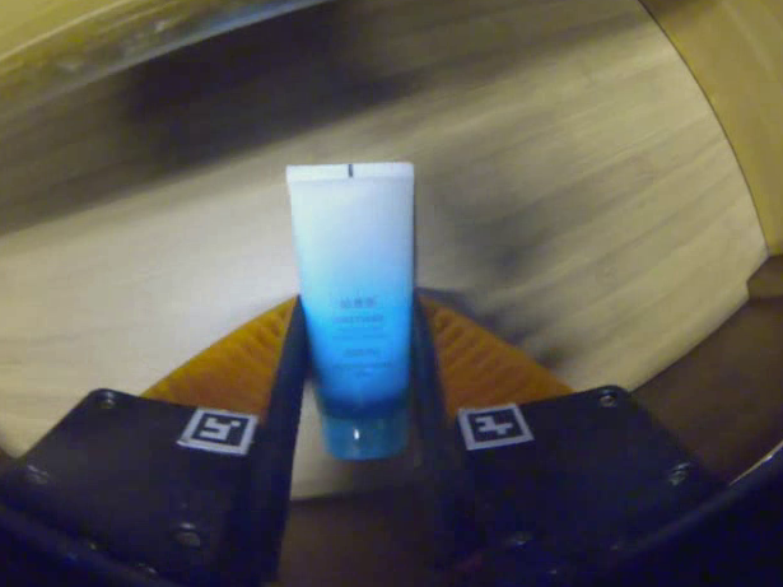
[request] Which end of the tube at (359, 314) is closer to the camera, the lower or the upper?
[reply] the upper end
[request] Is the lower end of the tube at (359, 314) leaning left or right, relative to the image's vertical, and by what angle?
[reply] 3 degrees right
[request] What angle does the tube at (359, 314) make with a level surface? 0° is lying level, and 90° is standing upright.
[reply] 15 degrees
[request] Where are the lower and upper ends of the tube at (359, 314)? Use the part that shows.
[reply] (367, 461) and (352, 163)
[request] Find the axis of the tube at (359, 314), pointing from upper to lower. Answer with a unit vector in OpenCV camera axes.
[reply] (0.02, 0.93, 0.37)
